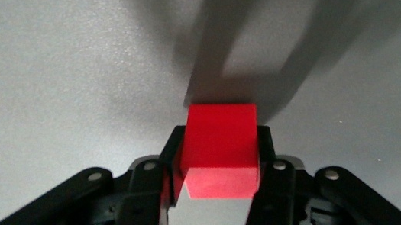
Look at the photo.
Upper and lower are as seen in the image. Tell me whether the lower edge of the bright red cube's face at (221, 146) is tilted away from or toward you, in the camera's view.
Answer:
Toward me
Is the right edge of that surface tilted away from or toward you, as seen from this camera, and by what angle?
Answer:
Toward me by 2°
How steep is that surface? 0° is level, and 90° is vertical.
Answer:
88°
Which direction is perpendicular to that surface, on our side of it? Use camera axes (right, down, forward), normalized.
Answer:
(-0.07, -0.62, -0.78)
